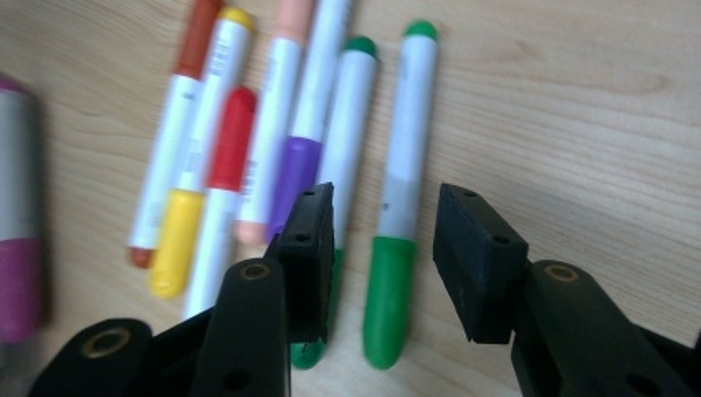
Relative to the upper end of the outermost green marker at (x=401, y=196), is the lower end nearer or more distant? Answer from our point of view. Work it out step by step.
Ends: lower (x=379, y=369); upper (x=423, y=20)
Axis, upper to lower (right, down, forward): x=-0.14, y=0.98, z=-0.12
Result: nearer
